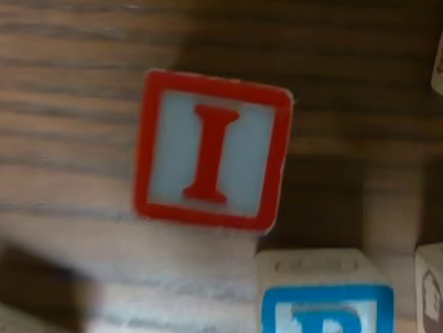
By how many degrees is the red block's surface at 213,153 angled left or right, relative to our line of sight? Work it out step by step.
Normal (right, down, forward): (-0.03, 0.08, -1.00)
Result: Left by 3°.

